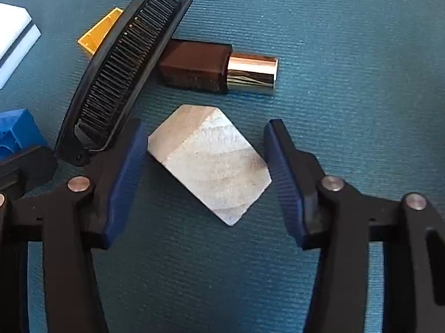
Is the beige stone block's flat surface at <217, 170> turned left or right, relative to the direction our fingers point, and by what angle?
22 degrees right.
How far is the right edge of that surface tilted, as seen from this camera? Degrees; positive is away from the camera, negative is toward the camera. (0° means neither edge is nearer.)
23
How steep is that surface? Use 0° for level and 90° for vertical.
42 degrees.
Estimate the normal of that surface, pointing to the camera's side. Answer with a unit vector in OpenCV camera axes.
[0.41, 0.18, -0.90]
